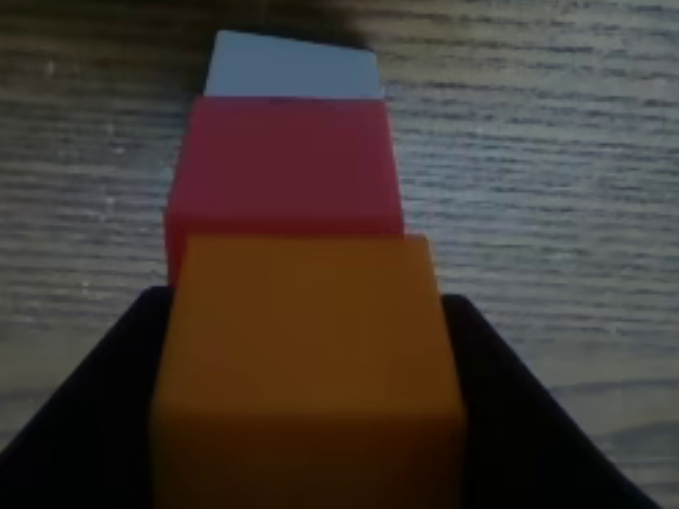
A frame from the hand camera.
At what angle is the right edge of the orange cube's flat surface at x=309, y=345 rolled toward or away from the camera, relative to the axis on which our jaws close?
Toward the camera by 3°.
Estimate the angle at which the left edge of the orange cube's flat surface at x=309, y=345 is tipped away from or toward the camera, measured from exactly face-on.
Away from the camera by 1°.
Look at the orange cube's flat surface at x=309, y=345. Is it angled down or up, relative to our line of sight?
Up.
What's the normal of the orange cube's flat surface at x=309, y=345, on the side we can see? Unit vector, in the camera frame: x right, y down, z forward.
x=0.00, y=-0.74, z=-0.67
